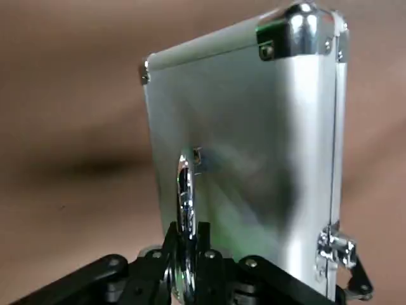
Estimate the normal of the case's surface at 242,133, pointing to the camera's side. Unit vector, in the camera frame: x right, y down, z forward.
(-0.64, 0.24, -0.73)
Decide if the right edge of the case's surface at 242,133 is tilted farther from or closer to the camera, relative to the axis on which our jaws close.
closer
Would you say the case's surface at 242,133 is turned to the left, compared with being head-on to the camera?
yes
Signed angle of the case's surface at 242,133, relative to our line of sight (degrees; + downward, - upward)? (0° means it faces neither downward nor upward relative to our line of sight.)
12
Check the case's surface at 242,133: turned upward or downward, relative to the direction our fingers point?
down
